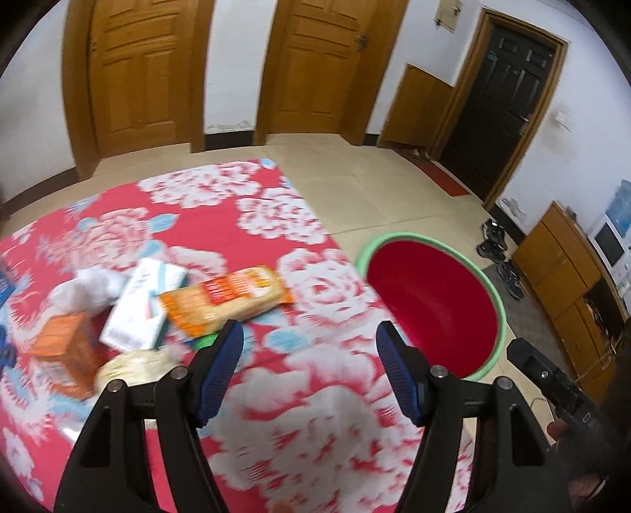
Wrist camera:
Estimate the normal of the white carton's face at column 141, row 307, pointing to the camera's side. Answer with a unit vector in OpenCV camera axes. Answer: [0.22, -0.64, -0.74]
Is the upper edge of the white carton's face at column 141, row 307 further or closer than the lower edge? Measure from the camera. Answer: further
